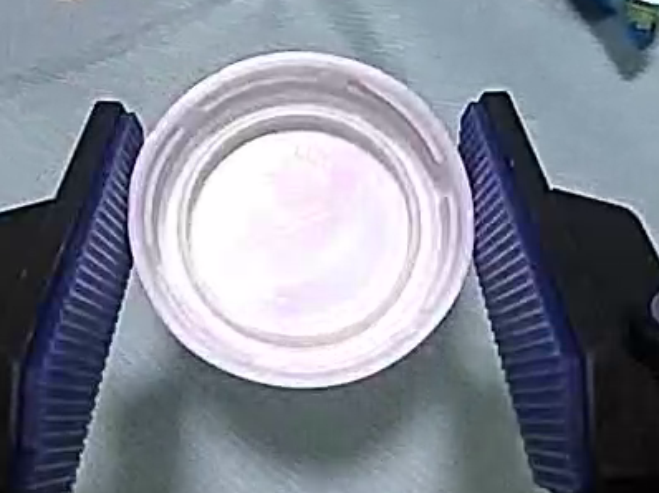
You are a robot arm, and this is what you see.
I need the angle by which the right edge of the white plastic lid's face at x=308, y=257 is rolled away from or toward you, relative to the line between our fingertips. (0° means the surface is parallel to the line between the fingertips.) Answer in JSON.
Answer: {"direction": "toward", "degrees": 6}
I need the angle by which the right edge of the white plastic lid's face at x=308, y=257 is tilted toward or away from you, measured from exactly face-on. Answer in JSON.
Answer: {"direction": "toward", "degrees": 6}
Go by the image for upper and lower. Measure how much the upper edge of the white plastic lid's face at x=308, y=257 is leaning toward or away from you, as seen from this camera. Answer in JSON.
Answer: {"direction": "away", "degrees": 16}
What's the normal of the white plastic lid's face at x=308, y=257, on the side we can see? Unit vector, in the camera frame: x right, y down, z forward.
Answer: x=-0.08, y=-0.28, z=-0.96
